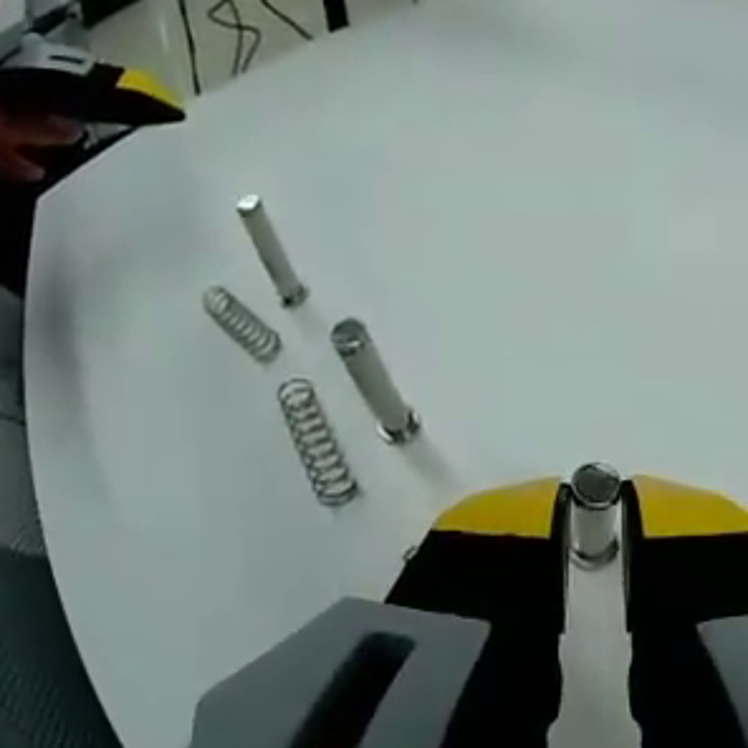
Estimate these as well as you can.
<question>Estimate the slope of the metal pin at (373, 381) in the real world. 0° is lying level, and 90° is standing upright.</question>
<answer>90 deg</answer>
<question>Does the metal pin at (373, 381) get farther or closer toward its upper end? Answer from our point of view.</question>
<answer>Closer</answer>
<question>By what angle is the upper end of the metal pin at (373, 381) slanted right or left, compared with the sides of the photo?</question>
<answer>28 deg left</answer>
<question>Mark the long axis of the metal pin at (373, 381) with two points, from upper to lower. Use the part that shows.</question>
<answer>(342, 320) and (406, 440)</answer>
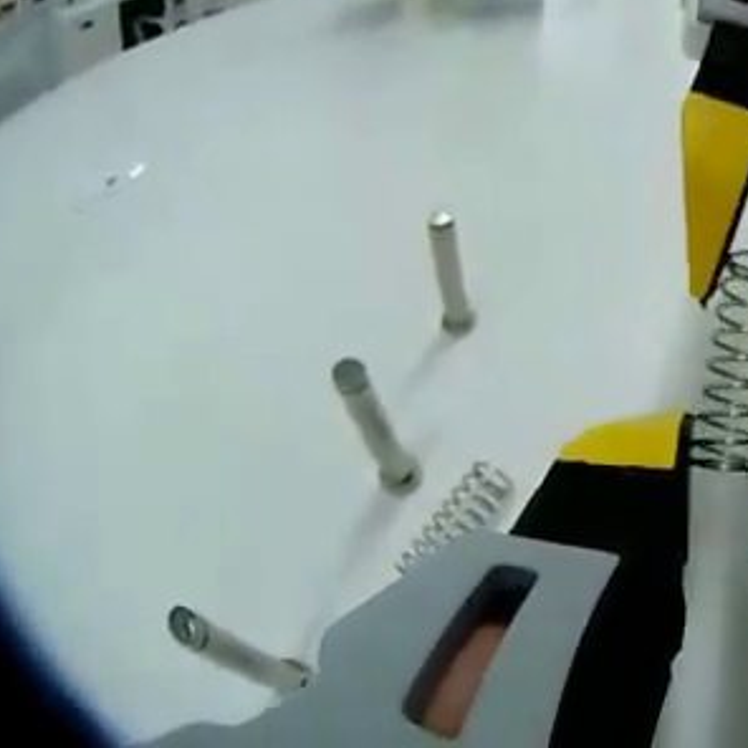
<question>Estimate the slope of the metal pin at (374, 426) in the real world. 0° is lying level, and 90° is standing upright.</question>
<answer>89 deg</answer>
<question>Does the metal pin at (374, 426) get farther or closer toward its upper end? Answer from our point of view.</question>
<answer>Closer</answer>
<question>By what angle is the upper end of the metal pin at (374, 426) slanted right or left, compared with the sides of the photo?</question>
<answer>27 deg left</answer>
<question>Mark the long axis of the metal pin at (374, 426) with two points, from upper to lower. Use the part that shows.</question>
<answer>(342, 360) and (410, 490)</answer>
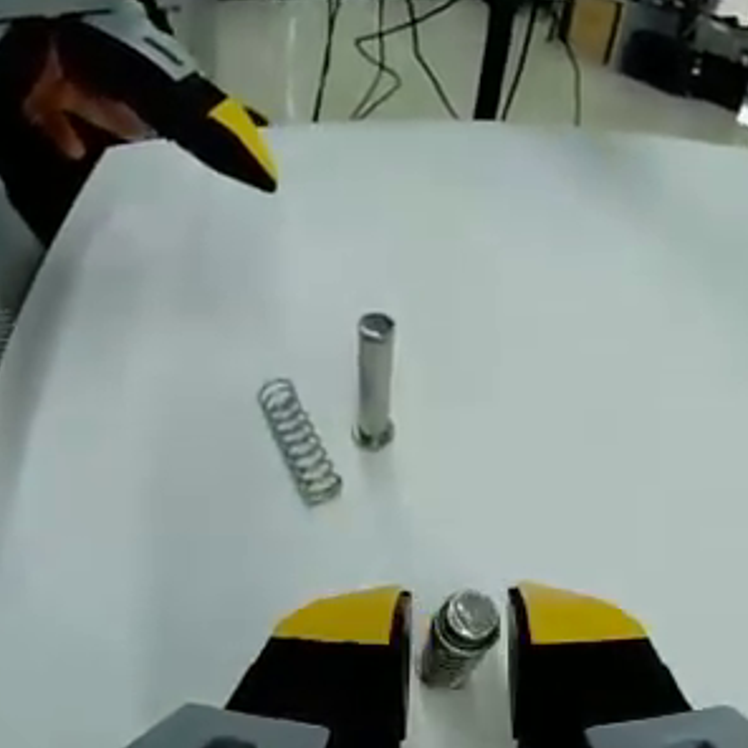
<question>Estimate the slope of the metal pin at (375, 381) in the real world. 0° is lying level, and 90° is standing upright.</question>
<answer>88 deg</answer>
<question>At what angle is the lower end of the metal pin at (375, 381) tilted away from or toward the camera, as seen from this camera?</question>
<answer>50 deg away from the camera</answer>
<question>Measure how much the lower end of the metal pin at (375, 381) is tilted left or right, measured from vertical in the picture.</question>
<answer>2 deg left</answer>
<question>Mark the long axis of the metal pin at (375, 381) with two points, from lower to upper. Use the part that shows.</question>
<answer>(373, 448) and (377, 314)</answer>
